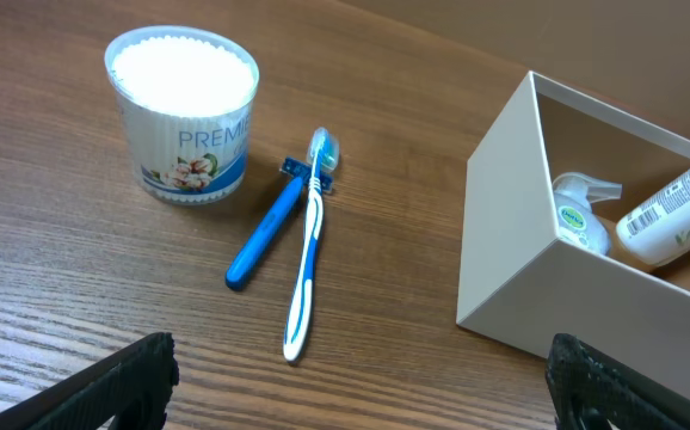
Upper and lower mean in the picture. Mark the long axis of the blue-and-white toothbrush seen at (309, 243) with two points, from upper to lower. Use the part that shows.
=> (325, 128) and (294, 362)
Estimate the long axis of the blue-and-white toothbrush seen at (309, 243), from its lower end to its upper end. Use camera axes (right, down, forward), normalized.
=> [0.06, -0.80, 0.60]
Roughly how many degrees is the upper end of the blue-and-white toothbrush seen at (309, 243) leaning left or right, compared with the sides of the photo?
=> 7° right
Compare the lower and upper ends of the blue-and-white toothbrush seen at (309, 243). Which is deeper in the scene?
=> upper
